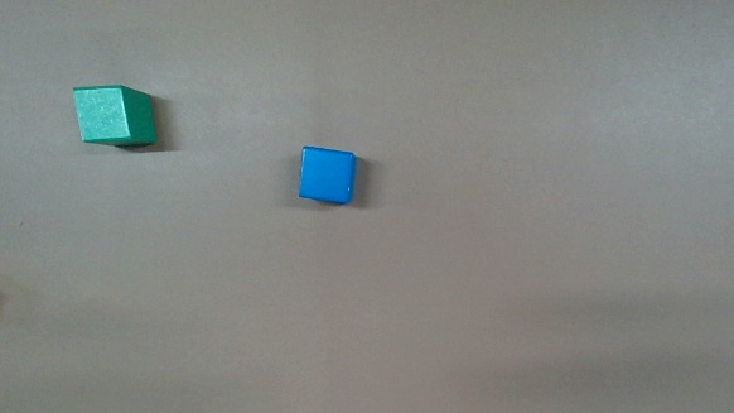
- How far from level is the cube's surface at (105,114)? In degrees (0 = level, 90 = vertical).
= 2°
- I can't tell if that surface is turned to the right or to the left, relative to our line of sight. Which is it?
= to the left
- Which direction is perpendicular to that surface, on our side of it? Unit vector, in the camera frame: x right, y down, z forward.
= (-0.08, 0.07, -0.99)
